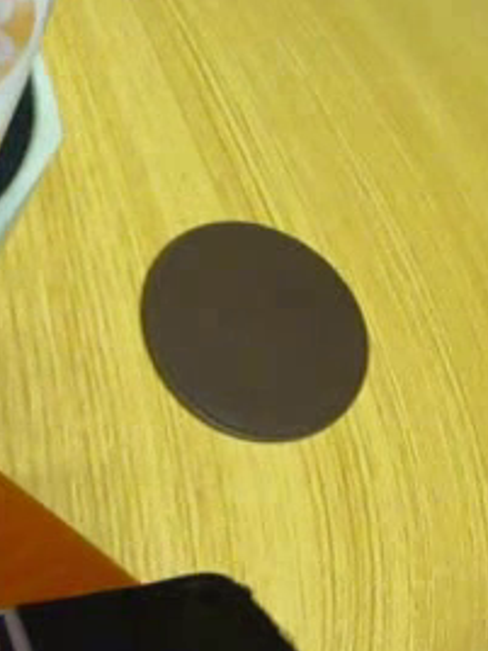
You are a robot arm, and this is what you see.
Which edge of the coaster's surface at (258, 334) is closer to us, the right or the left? Left.
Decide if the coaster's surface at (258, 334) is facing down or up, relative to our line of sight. Up.
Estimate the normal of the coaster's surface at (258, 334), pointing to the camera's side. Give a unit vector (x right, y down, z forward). x=0.52, y=-0.42, z=-0.74
